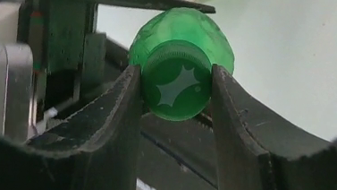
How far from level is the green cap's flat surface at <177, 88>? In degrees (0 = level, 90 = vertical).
37°.
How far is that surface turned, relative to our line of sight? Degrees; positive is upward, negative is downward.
-23
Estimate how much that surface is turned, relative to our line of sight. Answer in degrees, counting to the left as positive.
-4
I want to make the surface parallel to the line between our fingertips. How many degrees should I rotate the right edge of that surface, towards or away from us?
Turn it 4° towards us.
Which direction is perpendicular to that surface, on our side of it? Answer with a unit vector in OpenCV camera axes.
x=0.04, y=0.41, z=-0.91
